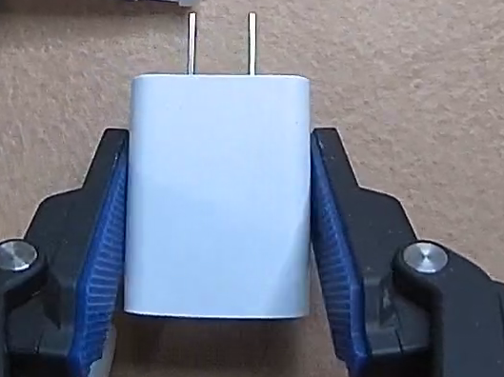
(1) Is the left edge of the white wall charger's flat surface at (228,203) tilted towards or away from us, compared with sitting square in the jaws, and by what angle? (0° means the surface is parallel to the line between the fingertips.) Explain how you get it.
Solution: Normal (right, down, forward): (0.03, -0.01, -1.00)
Line between the fingertips: (1.00, -0.01, 0.06)
Result: Away by 2 degrees
